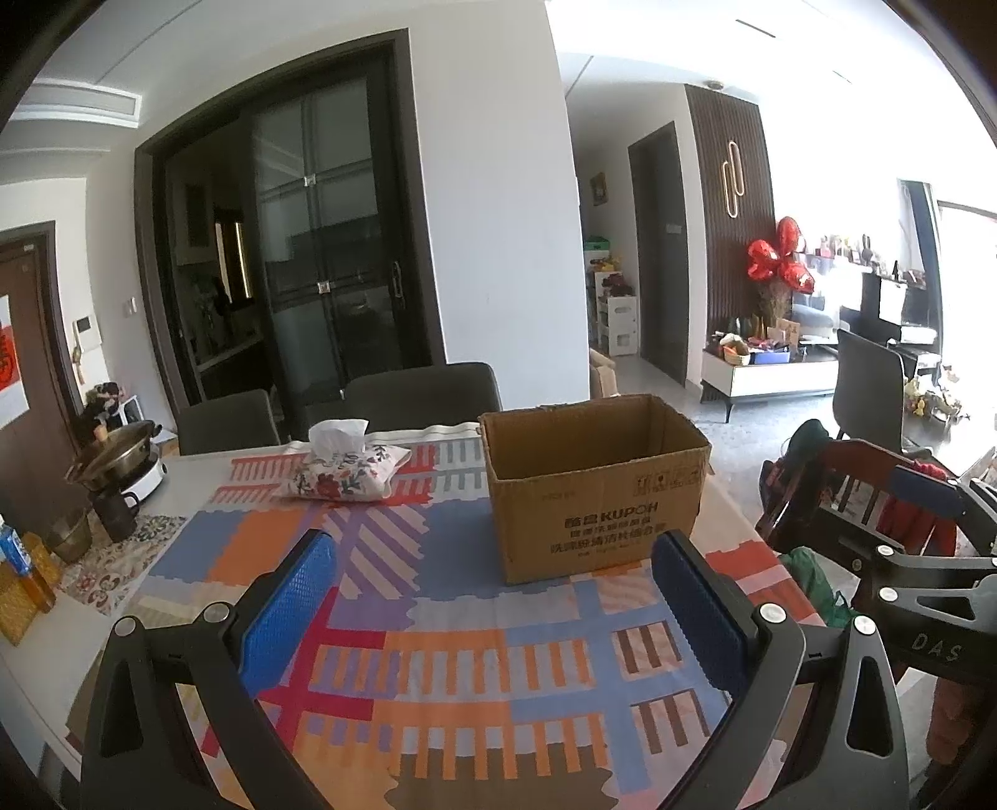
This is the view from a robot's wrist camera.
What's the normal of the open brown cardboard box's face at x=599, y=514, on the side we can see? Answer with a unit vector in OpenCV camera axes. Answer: x=0.10, y=0.41, z=-0.91
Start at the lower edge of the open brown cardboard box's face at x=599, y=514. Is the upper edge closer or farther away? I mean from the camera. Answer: closer
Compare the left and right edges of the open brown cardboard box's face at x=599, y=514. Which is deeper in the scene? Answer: the right edge
